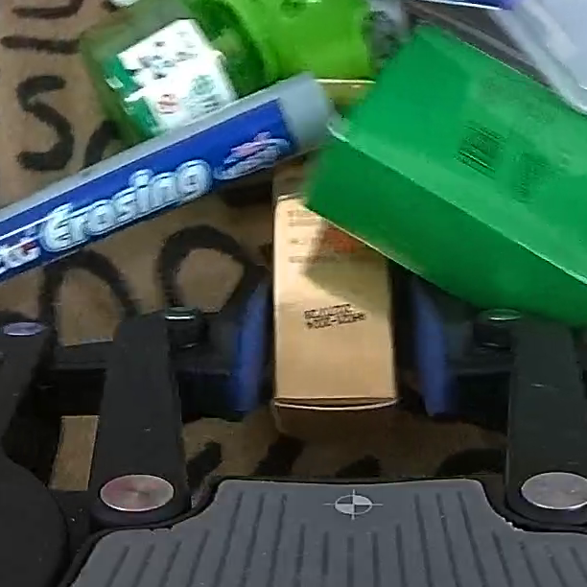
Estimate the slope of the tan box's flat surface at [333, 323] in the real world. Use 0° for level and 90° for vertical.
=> 6 degrees
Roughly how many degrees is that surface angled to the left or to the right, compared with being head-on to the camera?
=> 3 degrees right
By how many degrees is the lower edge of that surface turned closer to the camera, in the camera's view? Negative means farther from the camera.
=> 20
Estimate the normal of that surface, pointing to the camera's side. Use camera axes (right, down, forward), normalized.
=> [-0.01, -0.38, -0.93]
